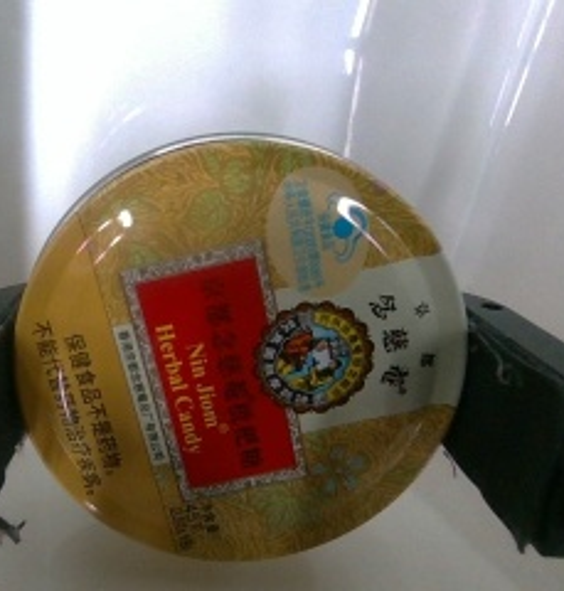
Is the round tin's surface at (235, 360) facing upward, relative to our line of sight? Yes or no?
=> No.
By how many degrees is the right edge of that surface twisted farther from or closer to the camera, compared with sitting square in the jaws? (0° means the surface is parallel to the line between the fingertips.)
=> 0°.
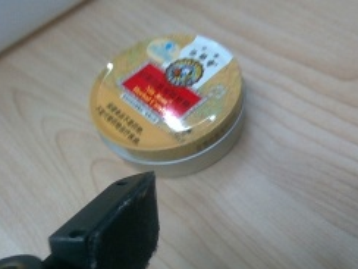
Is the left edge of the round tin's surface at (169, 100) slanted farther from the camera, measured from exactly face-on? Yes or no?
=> Yes.
